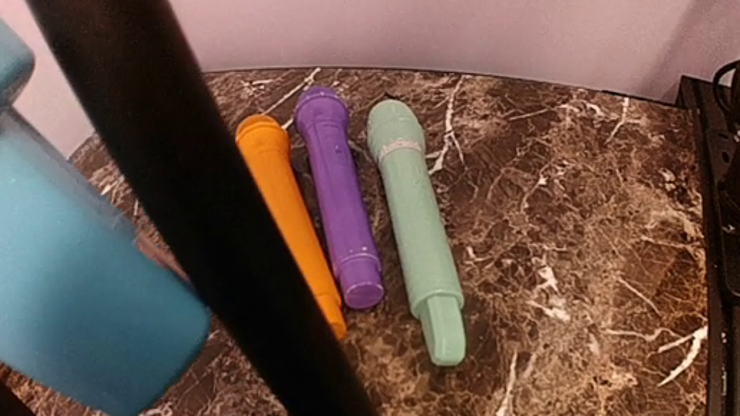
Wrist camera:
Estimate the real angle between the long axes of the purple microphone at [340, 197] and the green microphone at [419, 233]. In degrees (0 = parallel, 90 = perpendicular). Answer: 4°.
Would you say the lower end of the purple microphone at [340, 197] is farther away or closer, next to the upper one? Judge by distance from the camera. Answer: Closer.
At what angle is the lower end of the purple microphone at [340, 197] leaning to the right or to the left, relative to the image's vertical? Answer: 13° to the right.
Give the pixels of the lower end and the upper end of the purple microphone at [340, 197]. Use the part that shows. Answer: [366, 308] and [314, 86]
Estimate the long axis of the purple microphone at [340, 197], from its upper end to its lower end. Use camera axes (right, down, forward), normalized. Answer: [0.20, 0.68, -0.71]
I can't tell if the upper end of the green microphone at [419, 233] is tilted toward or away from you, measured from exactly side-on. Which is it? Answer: Away from me.
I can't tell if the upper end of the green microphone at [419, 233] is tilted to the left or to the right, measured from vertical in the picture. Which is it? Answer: To the left.
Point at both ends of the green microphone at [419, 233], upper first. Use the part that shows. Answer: [385, 100] and [451, 365]
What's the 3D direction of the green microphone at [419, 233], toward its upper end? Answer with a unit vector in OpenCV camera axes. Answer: [-0.12, -0.70, 0.70]
